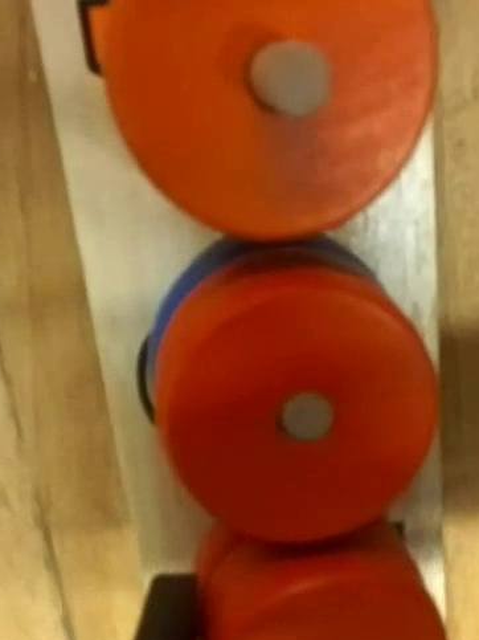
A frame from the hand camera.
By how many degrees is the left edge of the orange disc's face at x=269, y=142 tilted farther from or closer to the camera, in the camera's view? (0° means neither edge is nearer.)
closer by 5°
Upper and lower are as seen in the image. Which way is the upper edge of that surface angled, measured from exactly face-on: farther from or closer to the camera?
closer
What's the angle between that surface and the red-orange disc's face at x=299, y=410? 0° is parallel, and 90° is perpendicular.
7°
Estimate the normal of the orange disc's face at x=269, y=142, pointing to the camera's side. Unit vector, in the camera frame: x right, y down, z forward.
x=0.06, y=0.35, z=-0.94
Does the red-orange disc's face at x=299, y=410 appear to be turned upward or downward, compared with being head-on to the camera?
down
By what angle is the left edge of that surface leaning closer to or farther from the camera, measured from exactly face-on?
closer by 10°
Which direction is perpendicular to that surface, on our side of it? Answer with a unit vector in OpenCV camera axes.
x=0.10, y=0.24, z=-0.96
